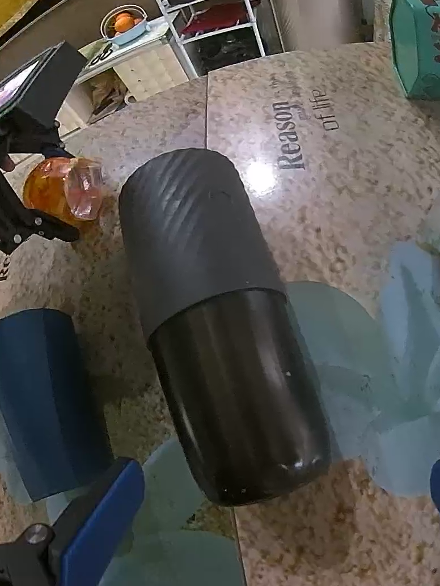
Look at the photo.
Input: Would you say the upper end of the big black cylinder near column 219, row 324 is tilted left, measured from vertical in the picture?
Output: Yes.
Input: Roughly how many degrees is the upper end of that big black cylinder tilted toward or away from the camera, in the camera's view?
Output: Away from the camera by 20°.
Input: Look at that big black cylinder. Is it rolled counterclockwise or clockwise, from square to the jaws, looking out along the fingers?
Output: Counterclockwise.
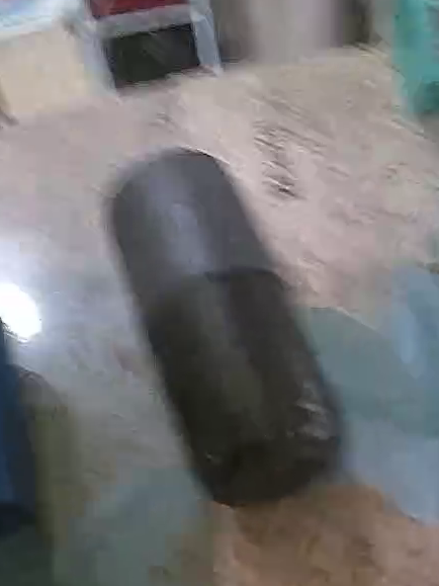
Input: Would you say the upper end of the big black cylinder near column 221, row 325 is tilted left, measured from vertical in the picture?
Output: Yes.
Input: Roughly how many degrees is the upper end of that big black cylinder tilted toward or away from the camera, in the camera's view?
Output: Away from the camera by 34°.
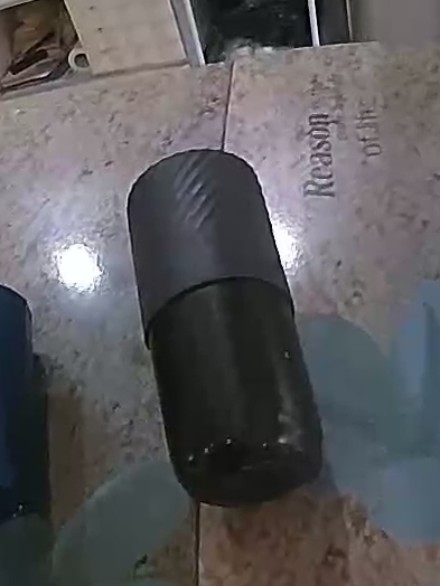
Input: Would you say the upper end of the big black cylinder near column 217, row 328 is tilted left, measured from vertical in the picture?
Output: Yes.
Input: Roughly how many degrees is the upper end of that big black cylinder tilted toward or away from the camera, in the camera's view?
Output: Away from the camera by 32°.
